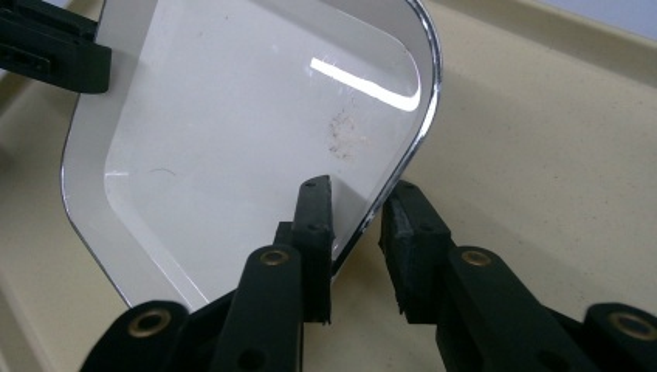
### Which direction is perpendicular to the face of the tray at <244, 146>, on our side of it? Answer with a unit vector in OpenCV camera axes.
[-0.33, -0.15, -0.93]

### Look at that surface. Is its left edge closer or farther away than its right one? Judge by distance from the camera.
farther away

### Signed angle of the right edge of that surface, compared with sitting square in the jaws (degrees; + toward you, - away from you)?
20

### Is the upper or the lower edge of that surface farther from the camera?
upper

